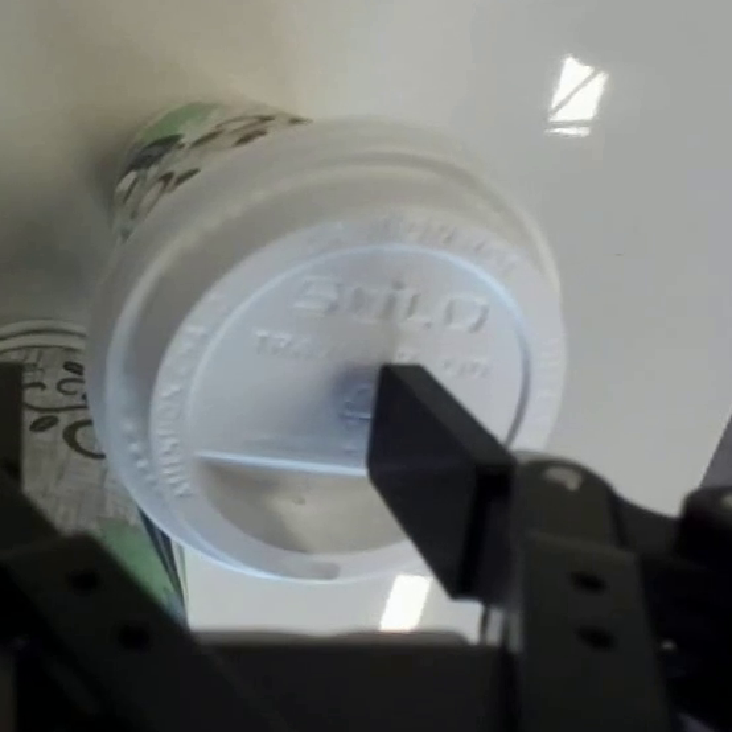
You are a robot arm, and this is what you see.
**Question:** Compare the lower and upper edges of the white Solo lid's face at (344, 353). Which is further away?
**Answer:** lower

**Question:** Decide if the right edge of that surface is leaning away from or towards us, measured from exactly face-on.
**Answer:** away

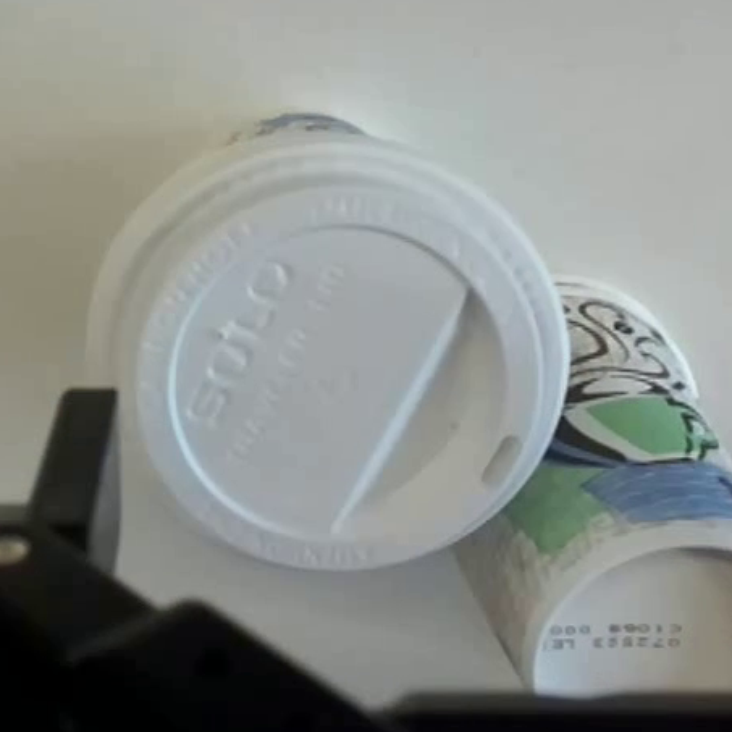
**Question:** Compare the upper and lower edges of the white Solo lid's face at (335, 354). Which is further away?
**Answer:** lower

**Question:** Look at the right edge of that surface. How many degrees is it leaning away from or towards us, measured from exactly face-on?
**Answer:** 7 deg away

